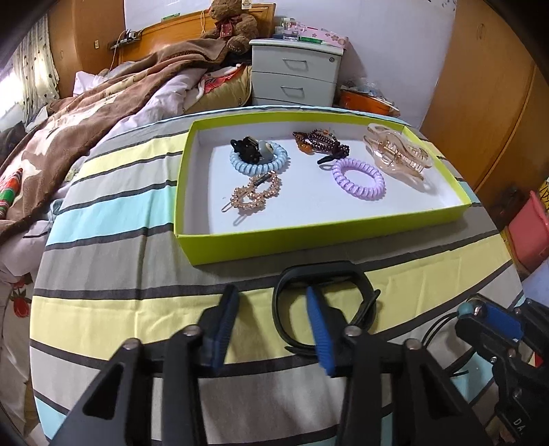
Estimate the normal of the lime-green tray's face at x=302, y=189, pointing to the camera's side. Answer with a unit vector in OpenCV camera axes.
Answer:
(0.07, -0.59, -0.80)
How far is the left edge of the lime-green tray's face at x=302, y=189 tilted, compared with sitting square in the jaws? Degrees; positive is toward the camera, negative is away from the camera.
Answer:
2
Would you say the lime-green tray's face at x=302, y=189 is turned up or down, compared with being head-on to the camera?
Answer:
Up.
